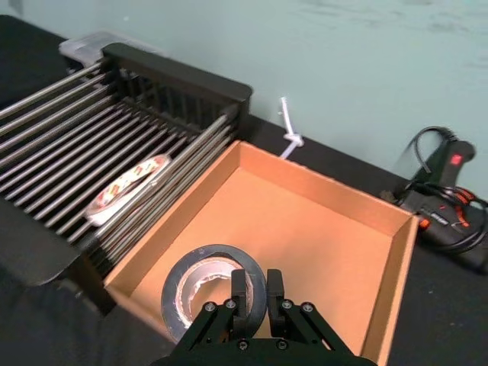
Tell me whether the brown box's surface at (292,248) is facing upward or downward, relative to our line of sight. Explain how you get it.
Normal (right, down, forward): (0.04, -0.68, -0.73)
Result: Up
